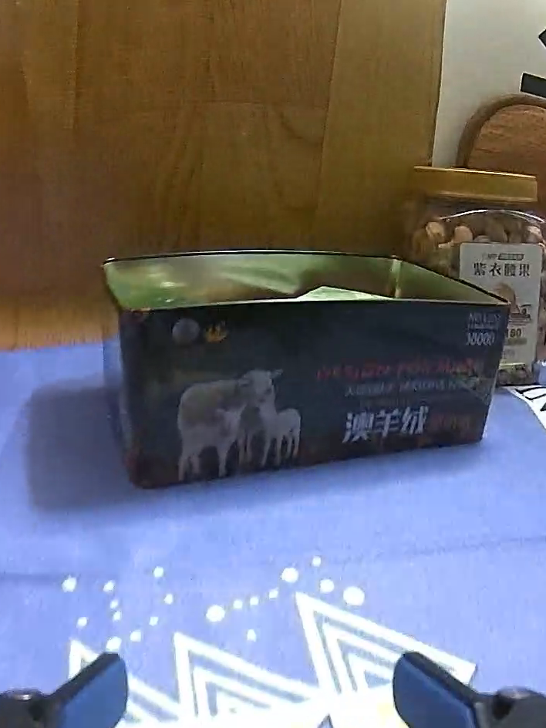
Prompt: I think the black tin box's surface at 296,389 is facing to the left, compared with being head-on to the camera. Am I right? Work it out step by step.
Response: Normal (right, down, forward): [0.36, 0.34, -0.87]
Result: no

